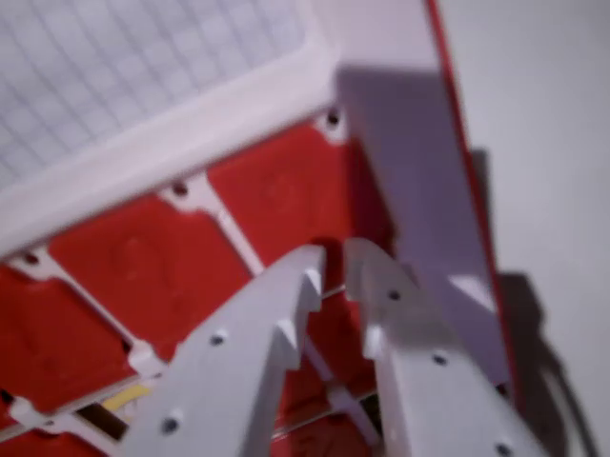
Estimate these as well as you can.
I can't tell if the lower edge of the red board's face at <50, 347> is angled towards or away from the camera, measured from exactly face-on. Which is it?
Away.
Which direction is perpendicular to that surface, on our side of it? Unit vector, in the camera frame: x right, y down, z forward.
x=0.20, y=0.43, z=-0.88
